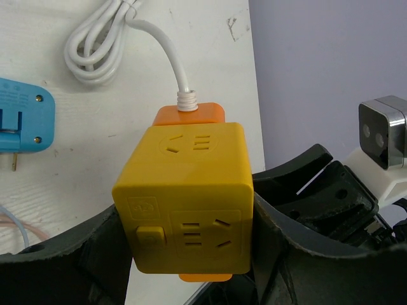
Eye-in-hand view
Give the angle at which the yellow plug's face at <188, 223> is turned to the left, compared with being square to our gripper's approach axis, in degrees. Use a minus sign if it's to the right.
2
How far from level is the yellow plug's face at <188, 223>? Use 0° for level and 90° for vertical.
59°
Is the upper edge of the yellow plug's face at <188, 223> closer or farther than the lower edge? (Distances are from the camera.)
closer
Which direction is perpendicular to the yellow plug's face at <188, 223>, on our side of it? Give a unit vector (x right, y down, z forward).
[-0.04, 0.47, -0.88]
